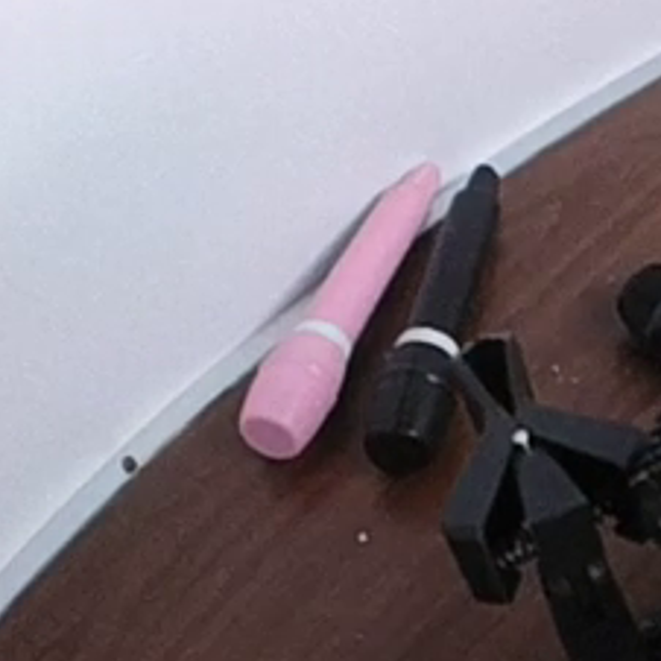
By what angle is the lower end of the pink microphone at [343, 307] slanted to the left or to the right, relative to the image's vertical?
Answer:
30 degrees left.
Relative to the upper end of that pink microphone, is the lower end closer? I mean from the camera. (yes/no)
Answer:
Yes.
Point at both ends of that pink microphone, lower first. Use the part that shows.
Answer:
[263, 455] and [431, 163]
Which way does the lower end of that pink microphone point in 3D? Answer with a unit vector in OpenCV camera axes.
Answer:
x=-0.36, y=0.65, z=-0.67
